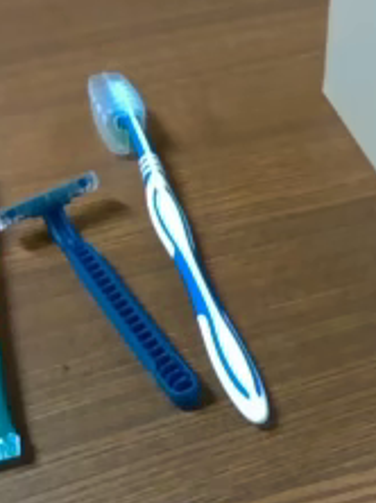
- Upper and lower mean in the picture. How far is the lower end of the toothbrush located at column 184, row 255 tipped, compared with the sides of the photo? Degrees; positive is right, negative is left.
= 24
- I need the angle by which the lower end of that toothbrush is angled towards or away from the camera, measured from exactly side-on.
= 42° towards the camera.
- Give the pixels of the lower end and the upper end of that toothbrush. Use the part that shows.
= column 260, row 425 and column 102, row 72
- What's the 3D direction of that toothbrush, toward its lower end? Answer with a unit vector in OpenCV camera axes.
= (0.32, 0.71, -0.63)
